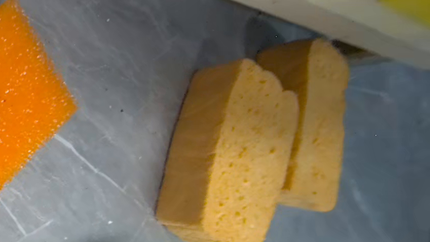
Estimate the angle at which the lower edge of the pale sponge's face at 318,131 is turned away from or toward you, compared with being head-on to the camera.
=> toward by 2 degrees
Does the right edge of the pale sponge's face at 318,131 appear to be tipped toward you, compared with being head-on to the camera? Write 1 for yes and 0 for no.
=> 0
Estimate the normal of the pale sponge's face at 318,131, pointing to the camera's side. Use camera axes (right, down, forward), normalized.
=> [0.85, -0.04, -0.52]
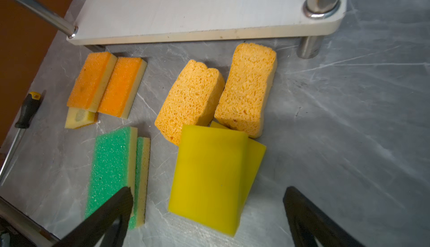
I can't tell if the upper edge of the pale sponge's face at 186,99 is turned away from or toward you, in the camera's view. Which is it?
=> away
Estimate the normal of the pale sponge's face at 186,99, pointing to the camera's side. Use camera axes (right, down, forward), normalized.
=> [-0.35, -0.23, -0.91]
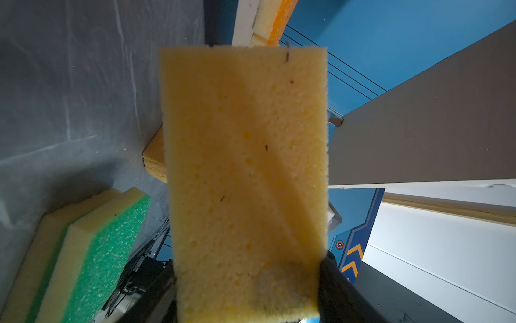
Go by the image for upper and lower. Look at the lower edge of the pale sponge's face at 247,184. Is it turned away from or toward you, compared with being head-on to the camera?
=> away
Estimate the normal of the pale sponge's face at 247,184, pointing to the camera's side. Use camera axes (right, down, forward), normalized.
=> [0.13, 0.09, -0.99]
